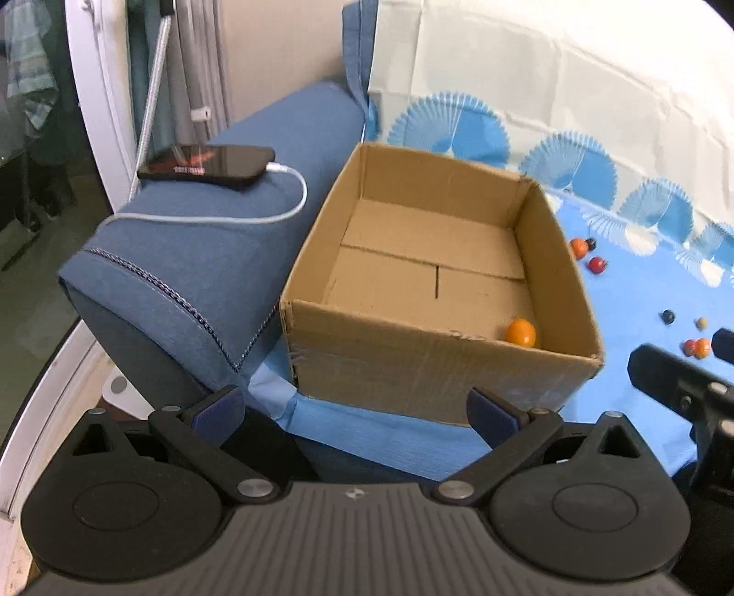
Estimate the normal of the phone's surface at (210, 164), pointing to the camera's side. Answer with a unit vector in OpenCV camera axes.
(0.12, -0.65, -0.75)
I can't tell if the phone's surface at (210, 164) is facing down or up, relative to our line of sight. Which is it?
up
